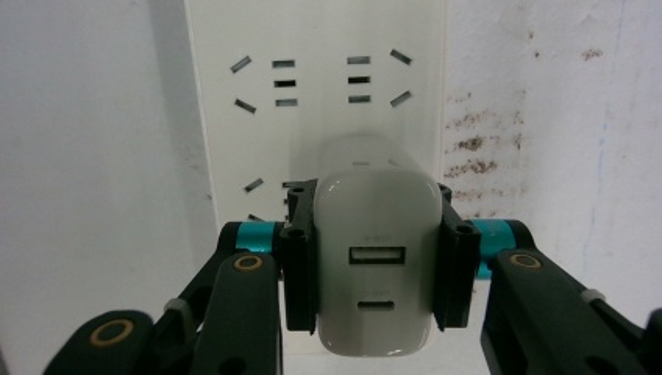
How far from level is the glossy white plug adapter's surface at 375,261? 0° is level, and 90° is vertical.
0°
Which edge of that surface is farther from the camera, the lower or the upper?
Lower
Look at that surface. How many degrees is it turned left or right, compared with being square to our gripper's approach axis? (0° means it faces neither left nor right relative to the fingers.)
0°
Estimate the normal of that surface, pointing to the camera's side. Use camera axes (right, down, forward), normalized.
[0.01, 0.27, -0.96]
